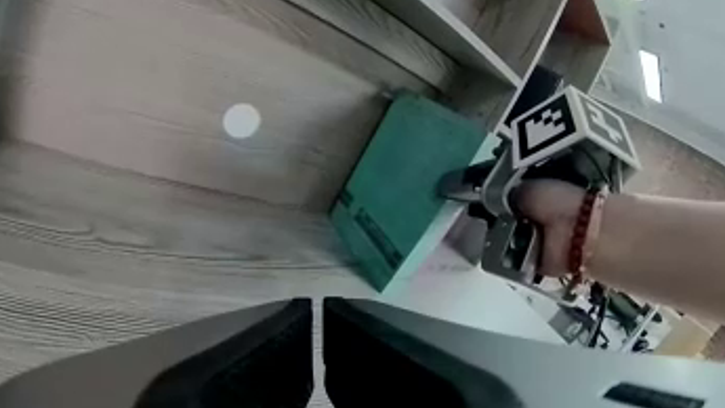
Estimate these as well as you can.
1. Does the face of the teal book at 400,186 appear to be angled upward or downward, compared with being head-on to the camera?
up
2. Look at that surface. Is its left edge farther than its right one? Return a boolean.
true
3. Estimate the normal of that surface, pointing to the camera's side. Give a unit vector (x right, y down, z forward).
(-0.73, -0.19, -0.66)
